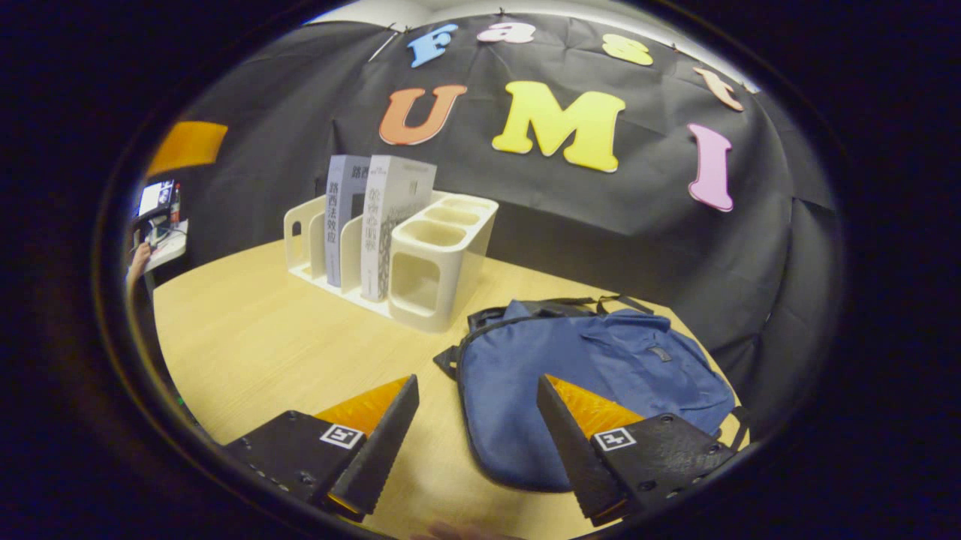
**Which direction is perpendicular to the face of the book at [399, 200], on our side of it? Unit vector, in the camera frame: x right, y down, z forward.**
(0.95, 0.29, -0.11)

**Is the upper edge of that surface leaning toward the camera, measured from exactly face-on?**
Yes

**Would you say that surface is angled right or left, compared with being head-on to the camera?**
Right

